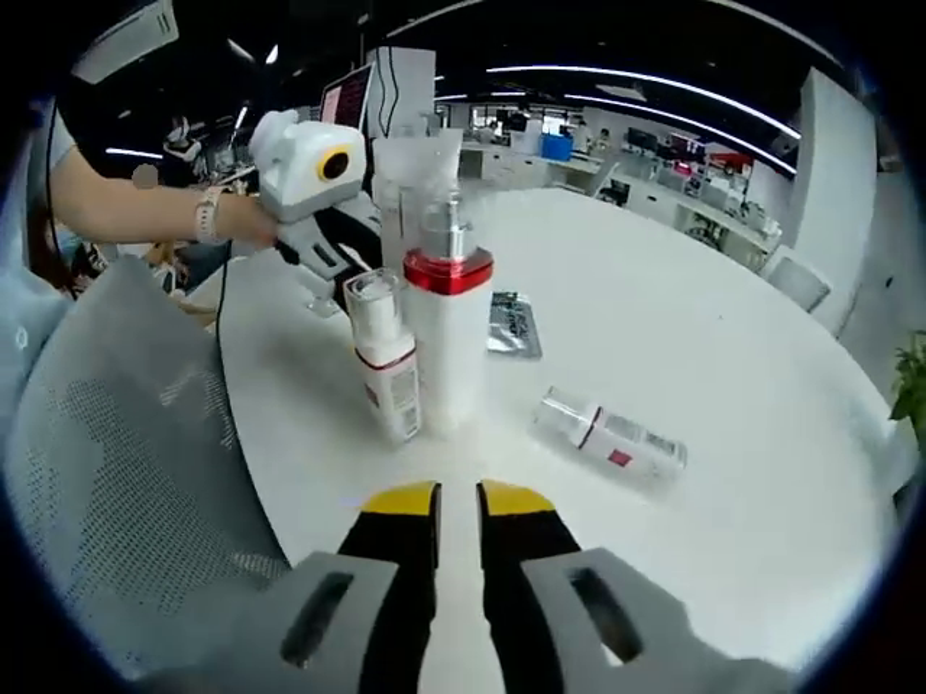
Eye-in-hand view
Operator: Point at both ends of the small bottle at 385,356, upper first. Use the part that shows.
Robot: 367,271 and 407,441
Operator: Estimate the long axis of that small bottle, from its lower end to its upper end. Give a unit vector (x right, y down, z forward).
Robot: [-0.04, -0.82, -0.57]
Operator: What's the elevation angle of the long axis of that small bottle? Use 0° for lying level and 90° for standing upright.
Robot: 83 degrees
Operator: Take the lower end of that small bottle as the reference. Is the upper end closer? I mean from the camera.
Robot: yes
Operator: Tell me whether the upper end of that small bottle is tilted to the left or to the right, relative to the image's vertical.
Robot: left
